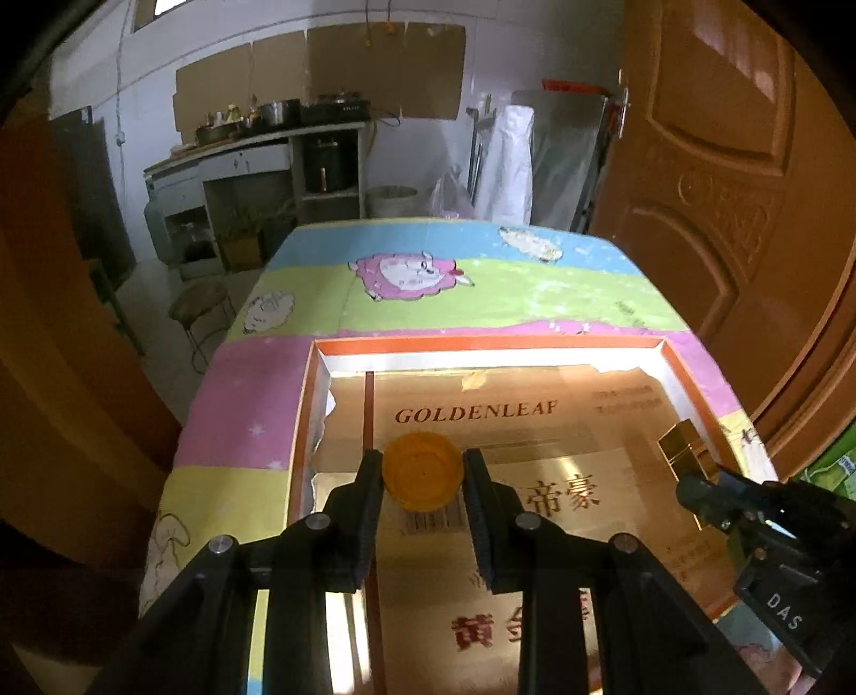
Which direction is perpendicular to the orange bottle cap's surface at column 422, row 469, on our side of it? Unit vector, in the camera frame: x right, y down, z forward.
[0.08, -0.44, -0.89]
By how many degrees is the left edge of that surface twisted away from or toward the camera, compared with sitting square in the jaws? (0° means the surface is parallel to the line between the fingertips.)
3 deg toward
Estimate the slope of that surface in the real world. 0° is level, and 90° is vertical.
22 deg
